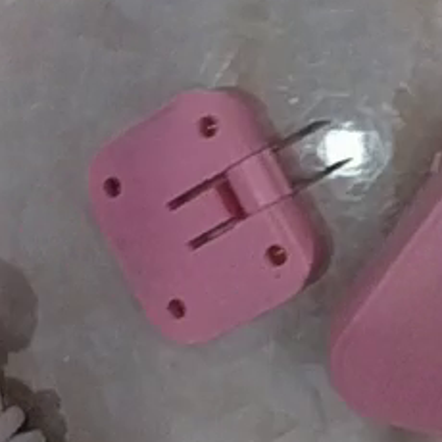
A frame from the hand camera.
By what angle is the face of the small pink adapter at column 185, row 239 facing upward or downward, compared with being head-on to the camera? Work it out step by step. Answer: Normal (right, down, forward): (-0.37, 0.17, -0.92)
Result: 12° down.
